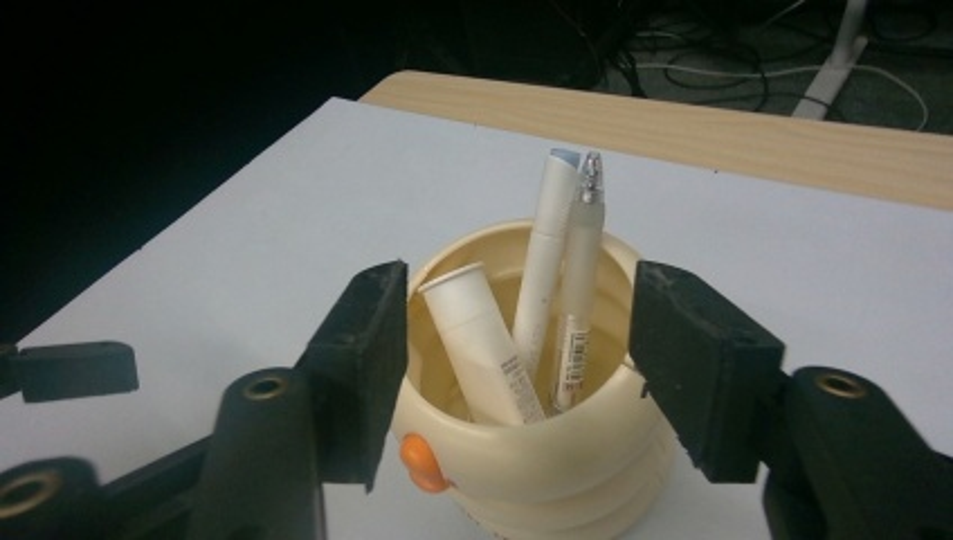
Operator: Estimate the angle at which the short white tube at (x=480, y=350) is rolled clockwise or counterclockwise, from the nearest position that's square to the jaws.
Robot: 24° counterclockwise
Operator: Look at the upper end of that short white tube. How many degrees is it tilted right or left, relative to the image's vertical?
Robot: 22° left
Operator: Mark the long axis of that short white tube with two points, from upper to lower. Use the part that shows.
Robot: (x=449, y=272) and (x=513, y=432)
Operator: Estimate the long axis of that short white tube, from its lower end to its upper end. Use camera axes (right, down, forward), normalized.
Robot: (-0.38, -0.92, 0.11)
